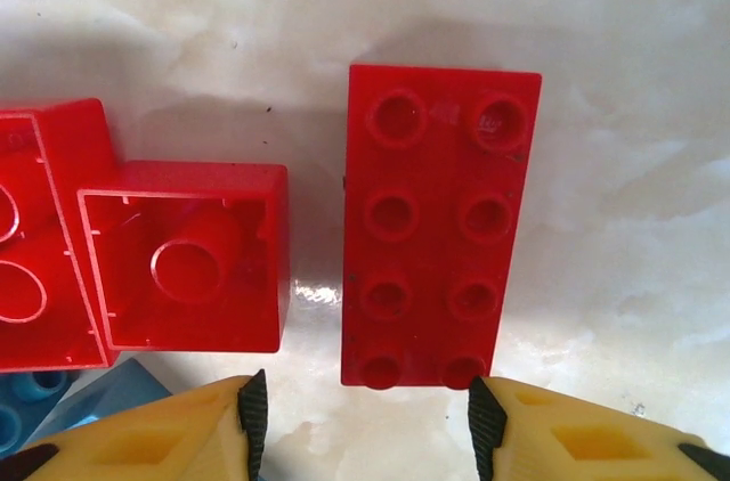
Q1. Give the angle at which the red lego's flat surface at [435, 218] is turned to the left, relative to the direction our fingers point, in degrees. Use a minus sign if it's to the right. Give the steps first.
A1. Normal (right, down, forward): [0.04, 0.35, -0.94]
Fingers: [0.00, -0.46, 0.89]
Result: -2

